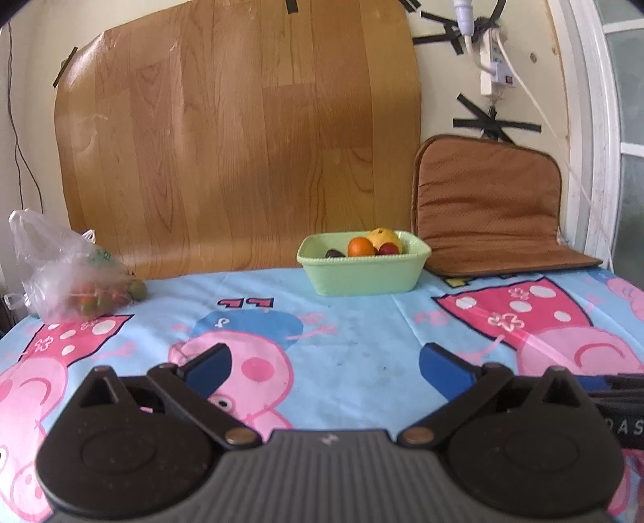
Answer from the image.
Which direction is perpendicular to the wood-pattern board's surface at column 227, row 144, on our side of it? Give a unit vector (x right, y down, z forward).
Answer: [0.02, 0.38, -0.93]
